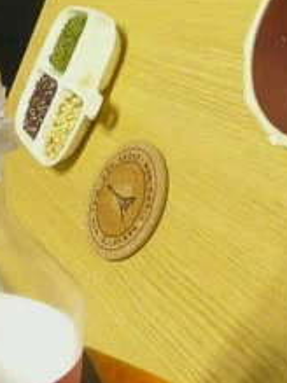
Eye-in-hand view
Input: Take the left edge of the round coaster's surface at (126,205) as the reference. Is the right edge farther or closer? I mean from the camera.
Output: closer
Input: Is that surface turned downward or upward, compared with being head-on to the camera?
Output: upward
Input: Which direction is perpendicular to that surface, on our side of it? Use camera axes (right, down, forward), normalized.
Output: x=-0.73, y=-0.27, z=-0.63
